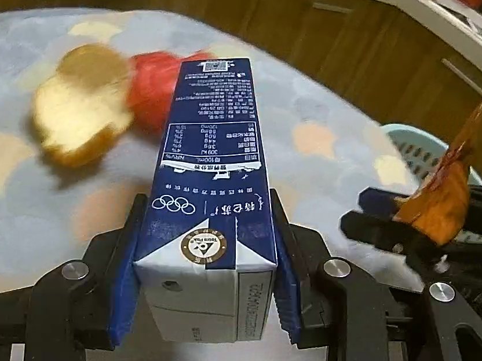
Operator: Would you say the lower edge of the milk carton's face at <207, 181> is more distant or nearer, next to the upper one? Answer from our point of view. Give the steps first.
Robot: Normal (right, down, forward): (0.02, -0.69, -0.72)
Result: nearer
